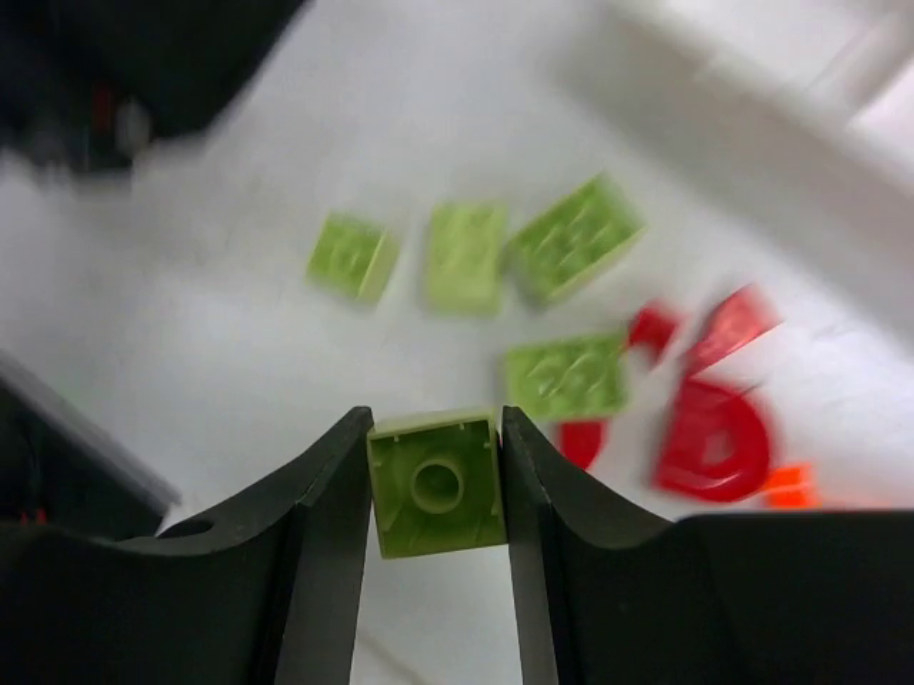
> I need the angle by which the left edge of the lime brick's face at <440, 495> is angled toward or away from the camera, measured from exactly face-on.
2° away
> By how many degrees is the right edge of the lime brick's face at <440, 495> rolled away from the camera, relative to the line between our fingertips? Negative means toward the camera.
1
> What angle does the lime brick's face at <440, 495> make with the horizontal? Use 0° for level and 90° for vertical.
16°
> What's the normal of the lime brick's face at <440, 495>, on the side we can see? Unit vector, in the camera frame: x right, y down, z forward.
[0.00, -0.03, -1.00]
